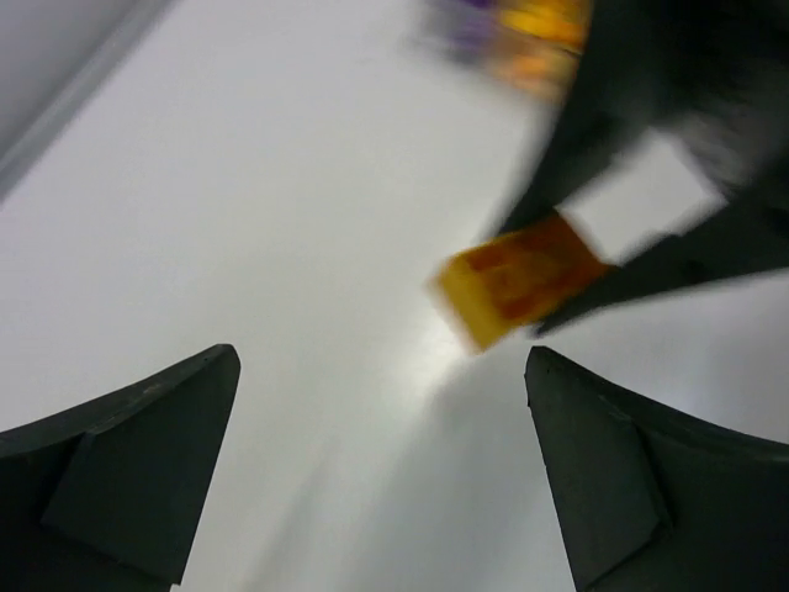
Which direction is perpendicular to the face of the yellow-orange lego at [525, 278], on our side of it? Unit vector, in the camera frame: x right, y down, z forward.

[0.28, -0.42, -0.86]

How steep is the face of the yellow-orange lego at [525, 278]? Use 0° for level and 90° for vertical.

22°

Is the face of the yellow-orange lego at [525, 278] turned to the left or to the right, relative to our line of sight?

to the right

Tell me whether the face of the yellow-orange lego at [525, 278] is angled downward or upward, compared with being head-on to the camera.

upward

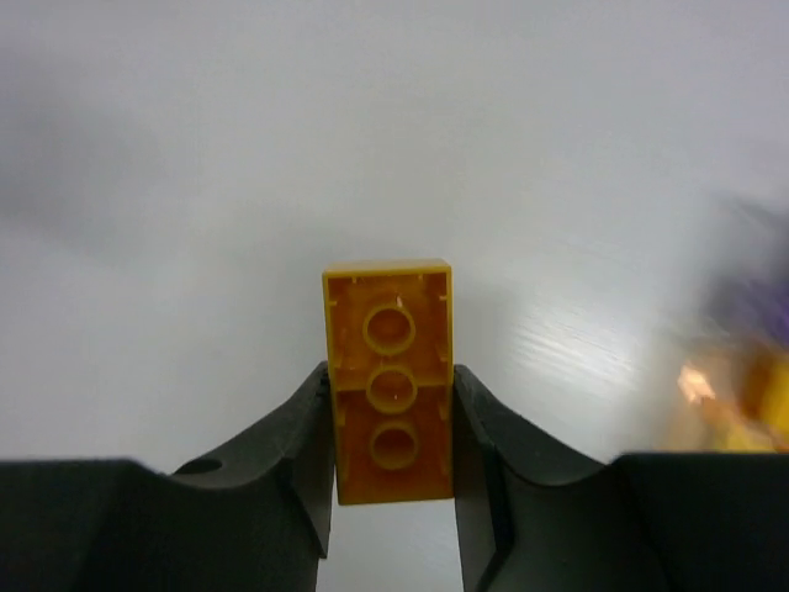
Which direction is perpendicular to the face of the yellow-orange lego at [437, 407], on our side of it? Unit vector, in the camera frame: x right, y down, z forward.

[0.01, 0.15, -0.99]

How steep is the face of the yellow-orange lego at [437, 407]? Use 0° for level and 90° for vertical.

17°

